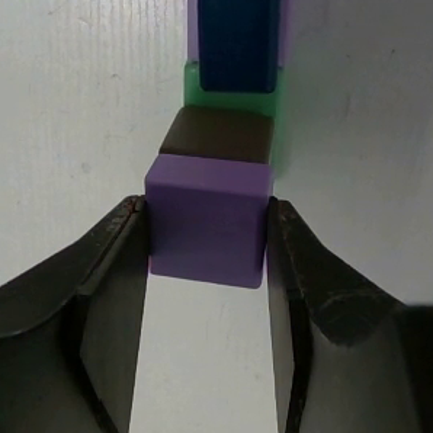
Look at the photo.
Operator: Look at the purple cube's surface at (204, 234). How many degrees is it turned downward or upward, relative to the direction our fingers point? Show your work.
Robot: Normal (right, down, forward): x=-0.16, y=0.58, z=-0.80
Fingers: x=0.02, y=-0.84, z=0.54
Result: up by 22°
